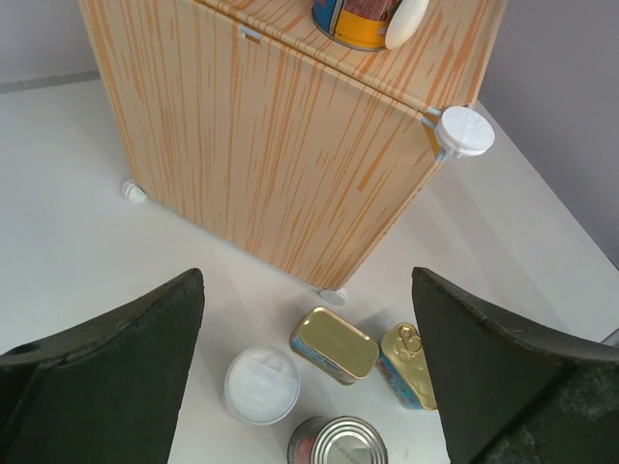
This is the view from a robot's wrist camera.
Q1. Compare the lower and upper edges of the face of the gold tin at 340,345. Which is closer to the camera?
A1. The lower edge

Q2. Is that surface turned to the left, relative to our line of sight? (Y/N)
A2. N

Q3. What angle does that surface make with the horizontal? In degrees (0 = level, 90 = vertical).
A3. 1 deg

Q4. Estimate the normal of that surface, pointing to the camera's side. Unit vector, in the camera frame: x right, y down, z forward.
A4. (0.22, -0.45, -0.87)

